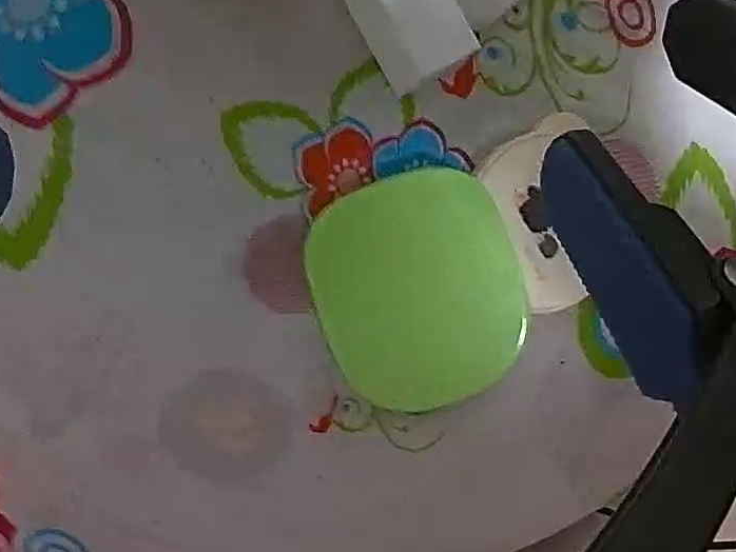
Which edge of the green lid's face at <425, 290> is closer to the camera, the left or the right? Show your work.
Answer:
Normal (right, down, forward): (0.07, 0.14, -0.99)
Result: Left.
